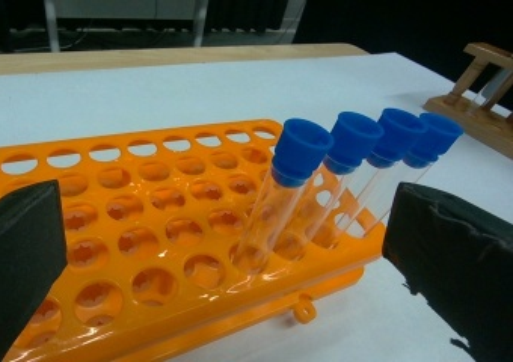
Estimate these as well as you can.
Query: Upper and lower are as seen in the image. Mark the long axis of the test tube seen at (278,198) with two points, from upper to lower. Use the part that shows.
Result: (315,123) and (241,270)
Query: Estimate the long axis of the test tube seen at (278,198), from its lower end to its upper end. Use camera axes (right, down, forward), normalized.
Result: (0.27, -0.69, -0.68)
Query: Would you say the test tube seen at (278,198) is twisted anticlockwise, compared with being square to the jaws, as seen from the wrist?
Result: no
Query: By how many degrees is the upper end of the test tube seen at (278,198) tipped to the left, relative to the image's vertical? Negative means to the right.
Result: -26
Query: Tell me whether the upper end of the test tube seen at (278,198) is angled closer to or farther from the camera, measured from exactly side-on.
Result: closer
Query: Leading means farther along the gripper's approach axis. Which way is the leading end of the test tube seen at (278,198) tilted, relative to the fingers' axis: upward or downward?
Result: down
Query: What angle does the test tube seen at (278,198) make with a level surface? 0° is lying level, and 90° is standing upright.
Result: 86°
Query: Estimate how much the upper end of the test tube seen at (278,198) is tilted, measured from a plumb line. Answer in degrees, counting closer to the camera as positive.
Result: 4
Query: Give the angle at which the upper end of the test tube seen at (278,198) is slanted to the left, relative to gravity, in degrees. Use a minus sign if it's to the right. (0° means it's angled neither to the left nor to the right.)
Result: -1
